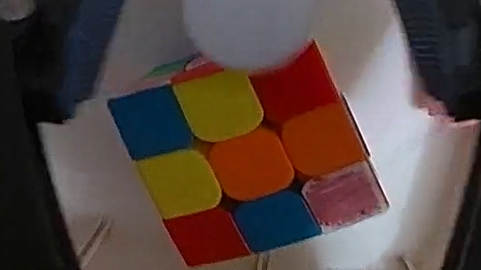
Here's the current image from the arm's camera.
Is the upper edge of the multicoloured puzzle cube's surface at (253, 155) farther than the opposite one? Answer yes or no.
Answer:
No
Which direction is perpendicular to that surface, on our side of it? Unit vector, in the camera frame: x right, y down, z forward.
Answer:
(-0.07, 0.32, -0.95)
